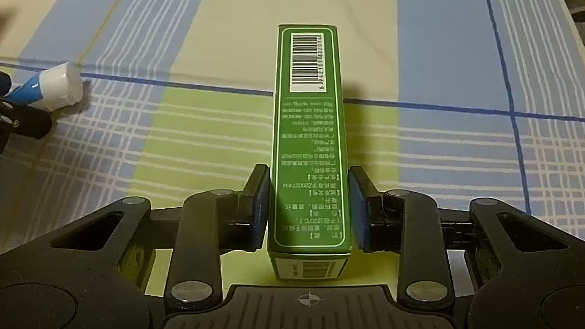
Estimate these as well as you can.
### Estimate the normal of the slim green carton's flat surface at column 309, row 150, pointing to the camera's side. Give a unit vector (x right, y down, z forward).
(-0.04, -0.43, -0.90)

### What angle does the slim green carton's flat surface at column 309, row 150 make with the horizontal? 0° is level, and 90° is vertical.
1°

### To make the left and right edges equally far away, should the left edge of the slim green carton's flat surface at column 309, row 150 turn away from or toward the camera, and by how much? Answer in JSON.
{"turn": "none", "degrees": 0}

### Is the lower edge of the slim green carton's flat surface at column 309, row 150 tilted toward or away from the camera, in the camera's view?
Toward

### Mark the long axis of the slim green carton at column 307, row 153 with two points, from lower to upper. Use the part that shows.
column 307, row 279 and column 307, row 25

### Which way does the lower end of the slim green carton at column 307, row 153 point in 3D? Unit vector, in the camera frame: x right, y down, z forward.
(-0.02, 0.90, -0.43)

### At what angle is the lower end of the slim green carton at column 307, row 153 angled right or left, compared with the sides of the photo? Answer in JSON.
{"direction": "none", "degrees": 0}

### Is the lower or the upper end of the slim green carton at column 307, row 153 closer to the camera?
Lower

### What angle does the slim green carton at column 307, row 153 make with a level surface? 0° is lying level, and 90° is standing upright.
0°

